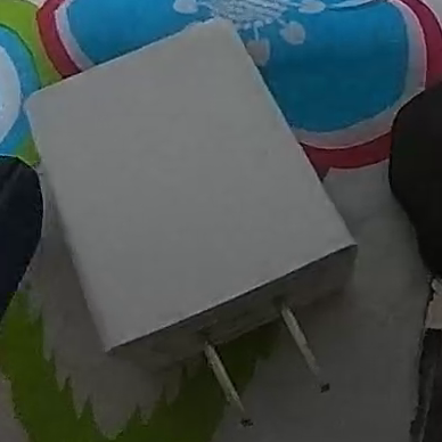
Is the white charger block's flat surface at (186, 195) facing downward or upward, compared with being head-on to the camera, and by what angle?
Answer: 22° up
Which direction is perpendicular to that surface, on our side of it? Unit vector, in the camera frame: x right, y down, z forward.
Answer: (-0.12, -0.34, -0.93)
